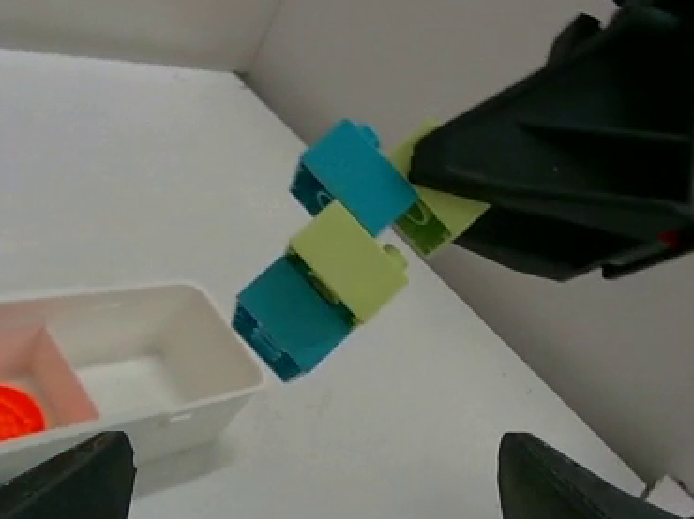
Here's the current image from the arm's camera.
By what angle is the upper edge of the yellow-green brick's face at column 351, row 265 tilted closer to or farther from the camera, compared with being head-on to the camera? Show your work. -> Normal (right, down, forward): [0.13, -0.16, -0.98]
Result: 9 degrees farther
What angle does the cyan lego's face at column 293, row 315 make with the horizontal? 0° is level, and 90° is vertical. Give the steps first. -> Normal (right, down, forward): [0.11, -0.21, -0.97]
Up: [0.48, -0.74, -0.47]
Result: 48 degrees
